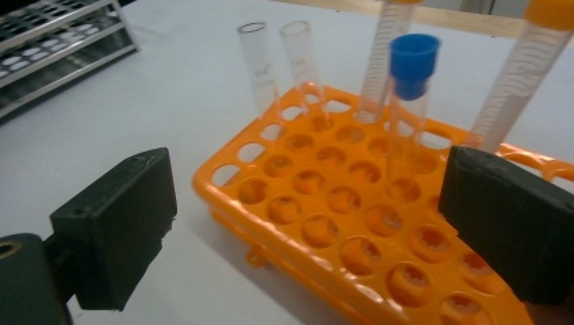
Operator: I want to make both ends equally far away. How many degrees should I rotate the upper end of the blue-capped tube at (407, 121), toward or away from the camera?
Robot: turn it away from the camera by 51°
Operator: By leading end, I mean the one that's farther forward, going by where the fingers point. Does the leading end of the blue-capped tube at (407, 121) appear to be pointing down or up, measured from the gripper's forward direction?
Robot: down
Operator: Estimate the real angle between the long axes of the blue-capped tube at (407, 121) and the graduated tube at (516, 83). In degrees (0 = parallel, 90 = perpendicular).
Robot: 12°
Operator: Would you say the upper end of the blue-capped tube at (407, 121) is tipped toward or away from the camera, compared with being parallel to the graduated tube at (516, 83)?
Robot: toward
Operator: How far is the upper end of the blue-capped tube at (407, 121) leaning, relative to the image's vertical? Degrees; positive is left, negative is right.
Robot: -5
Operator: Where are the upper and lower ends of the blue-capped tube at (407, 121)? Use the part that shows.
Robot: (414, 34) and (400, 201)
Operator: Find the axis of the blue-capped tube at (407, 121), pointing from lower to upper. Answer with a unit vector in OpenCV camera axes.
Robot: (-0.26, -0.58, -0.77)
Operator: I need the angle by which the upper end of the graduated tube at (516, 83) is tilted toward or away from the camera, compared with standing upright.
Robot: away by 2°
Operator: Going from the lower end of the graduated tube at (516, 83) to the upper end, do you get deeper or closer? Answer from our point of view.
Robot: closer
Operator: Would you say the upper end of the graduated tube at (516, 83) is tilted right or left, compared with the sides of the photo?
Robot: right
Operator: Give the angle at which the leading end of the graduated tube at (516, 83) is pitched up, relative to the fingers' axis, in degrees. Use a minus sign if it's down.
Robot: -60
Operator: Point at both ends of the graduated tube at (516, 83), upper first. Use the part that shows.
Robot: (566, 0) and (479, 149)
